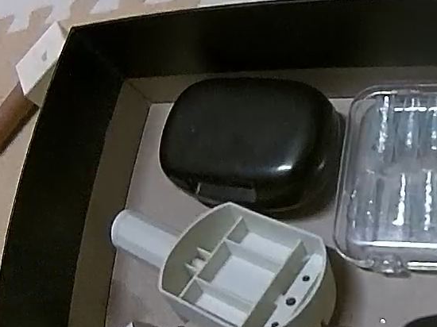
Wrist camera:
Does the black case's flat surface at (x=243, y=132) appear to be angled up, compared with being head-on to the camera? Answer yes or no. Yes
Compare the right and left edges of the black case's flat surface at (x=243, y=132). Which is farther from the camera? The left edge
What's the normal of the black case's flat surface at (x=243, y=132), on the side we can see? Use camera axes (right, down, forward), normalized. x=-0.49, y=-0.36, z=-0.79
